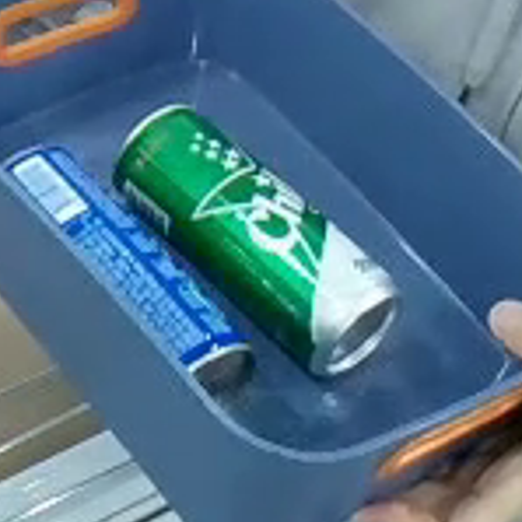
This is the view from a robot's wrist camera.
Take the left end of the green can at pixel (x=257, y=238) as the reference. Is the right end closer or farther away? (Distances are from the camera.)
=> closer
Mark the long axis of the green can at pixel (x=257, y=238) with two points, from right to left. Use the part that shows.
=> (x=379, y=345) and (x=131, y=136)
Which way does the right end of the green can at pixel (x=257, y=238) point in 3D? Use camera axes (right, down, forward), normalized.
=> x=0.71, y=0.63, z=-0.32
